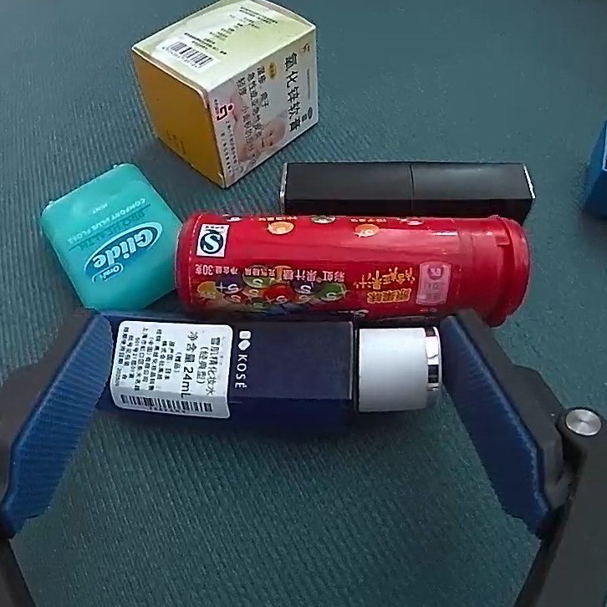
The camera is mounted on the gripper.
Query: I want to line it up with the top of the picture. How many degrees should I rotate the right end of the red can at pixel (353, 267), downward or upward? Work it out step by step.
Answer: Ends: right (529, 263); left (175, 264)
Result: 0°.
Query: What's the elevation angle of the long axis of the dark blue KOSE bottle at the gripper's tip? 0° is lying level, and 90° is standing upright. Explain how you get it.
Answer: Ends: right (441, 376); left (98, 359)
Axis, left to right (right, down, forward): [1.00, 0.02, -0.06]
Up: [-0.02, -0.48, -0.88]
Result: 1°.
